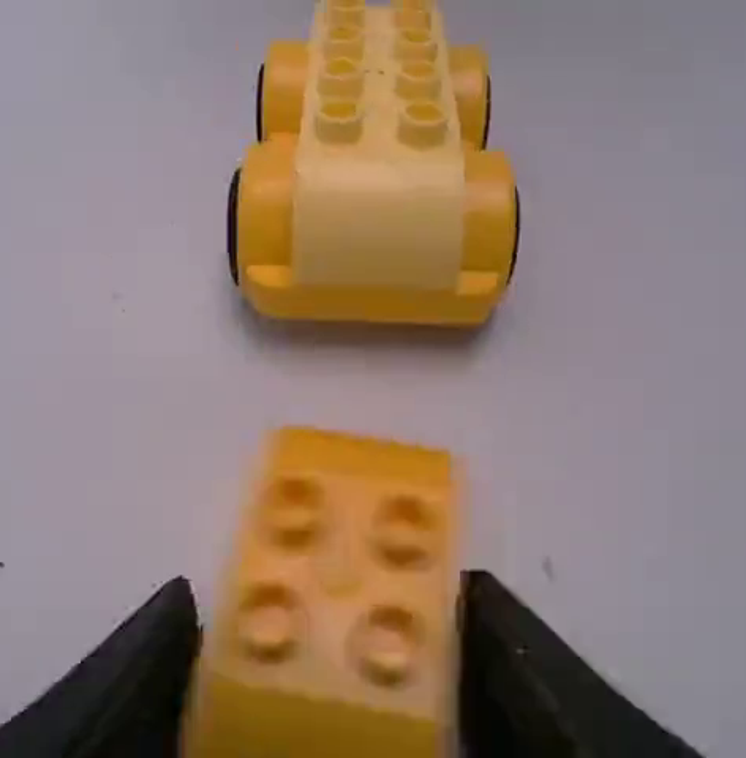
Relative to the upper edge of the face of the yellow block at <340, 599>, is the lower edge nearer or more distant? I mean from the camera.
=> Nearer
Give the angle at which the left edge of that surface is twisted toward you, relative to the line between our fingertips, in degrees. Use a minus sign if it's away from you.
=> 1
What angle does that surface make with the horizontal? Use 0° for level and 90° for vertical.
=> 1 degree
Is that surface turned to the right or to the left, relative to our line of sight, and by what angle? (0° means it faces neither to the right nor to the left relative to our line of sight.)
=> Right by 2 degrees
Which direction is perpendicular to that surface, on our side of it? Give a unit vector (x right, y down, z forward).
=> (0.07, -0.61, -0.79)
